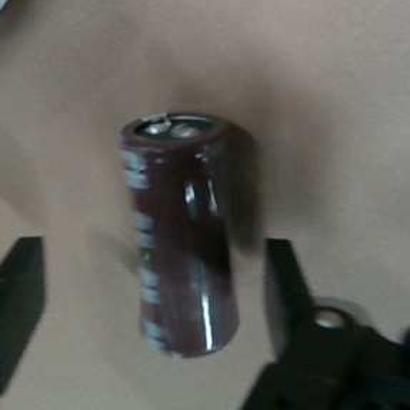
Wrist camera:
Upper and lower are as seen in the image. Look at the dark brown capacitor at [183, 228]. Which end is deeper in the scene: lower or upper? The lower end
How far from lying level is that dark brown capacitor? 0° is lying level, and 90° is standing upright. 1 deg
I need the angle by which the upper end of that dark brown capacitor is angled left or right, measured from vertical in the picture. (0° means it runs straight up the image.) 5 deg left
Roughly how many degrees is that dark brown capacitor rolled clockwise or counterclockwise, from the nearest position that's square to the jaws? 3 deg counterclockwise
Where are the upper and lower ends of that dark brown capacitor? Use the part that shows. [173, 113] and [194, 356]
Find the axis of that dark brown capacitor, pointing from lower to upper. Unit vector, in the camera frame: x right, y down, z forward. [-0.07, -0.90, -0.42]
